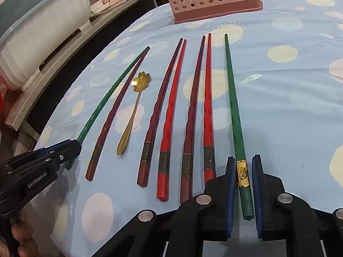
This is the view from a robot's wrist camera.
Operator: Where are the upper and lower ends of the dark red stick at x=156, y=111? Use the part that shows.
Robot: x=181, y=38 and x=141, y=186
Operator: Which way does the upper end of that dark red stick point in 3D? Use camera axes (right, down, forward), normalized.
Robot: x=0.14, y=-0.79, z=0.59
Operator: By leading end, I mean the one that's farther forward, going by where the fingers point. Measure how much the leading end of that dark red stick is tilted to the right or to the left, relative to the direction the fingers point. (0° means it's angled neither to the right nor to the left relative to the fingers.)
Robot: To the left by 7 deg.
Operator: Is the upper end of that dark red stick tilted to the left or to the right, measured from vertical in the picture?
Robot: To the right.
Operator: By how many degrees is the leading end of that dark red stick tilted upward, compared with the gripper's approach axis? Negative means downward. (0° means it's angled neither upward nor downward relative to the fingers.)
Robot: 34
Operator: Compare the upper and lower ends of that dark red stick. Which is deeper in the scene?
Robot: The upper end.
